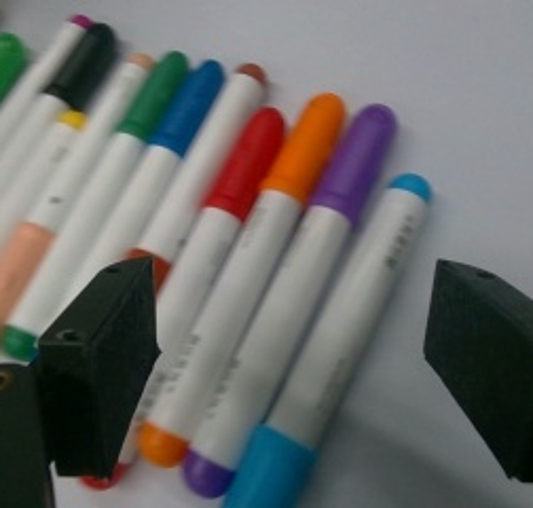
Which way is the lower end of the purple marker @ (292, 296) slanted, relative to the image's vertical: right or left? Left
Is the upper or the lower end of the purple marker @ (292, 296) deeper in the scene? The upper end
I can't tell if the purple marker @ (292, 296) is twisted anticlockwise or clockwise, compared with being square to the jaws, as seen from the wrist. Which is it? Clockwise
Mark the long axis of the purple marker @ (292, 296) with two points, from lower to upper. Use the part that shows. (197, 492) and (383, 106)
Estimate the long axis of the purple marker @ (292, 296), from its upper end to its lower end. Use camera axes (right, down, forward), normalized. (-0.44, 0.84, -0.31)
